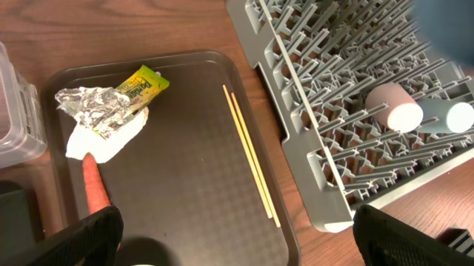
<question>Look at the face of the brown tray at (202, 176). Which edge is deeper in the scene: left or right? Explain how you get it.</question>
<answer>Normal (right, down, forward): x=0.28, y=-0.27, z=-0.92
Result: the right edge</answer>
